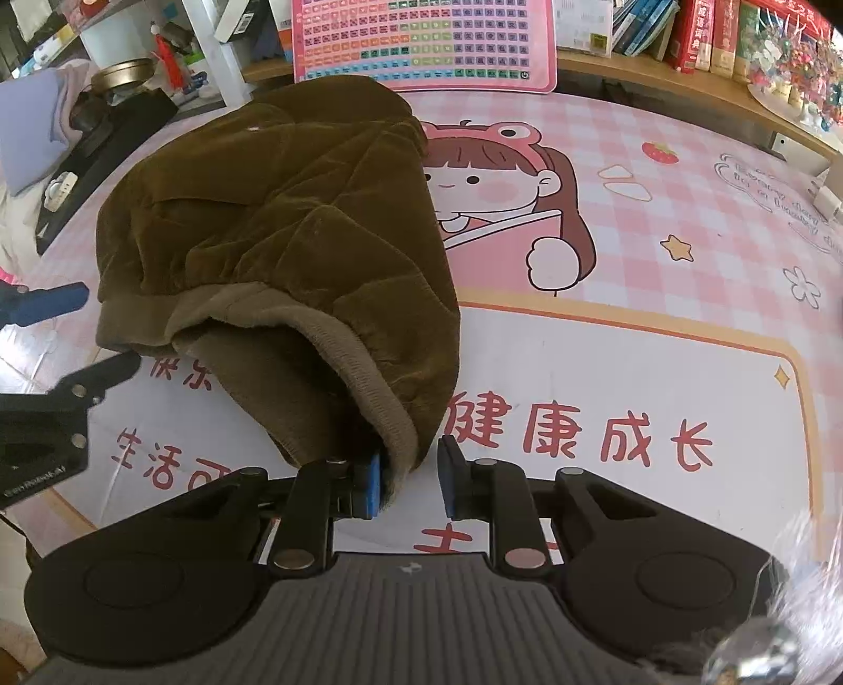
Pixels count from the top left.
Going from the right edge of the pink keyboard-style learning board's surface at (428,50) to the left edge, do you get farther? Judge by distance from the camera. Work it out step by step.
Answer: Normal (right, down, forward): [-0.21, 0.52, -0.83]
Result: Yep
